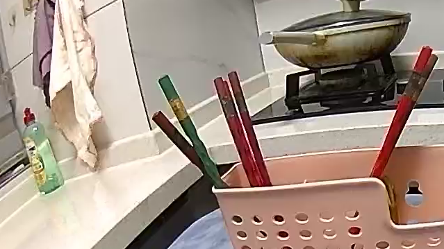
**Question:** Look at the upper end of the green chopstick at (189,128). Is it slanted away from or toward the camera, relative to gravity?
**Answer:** away from the camera

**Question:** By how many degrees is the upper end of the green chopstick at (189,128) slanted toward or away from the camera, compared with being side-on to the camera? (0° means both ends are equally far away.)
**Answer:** toward the camera by 2°

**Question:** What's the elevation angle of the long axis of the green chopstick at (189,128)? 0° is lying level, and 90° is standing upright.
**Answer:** 74°

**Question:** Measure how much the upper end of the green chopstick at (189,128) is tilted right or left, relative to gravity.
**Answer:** left by 13°

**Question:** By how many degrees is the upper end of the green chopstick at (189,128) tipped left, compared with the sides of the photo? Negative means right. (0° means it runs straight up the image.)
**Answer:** 28

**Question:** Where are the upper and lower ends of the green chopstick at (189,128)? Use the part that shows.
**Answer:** (162,76) and (218,181)

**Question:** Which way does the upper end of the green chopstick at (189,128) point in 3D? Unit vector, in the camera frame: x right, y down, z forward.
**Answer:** x=-0.48, y=-0.87, z=-0.07

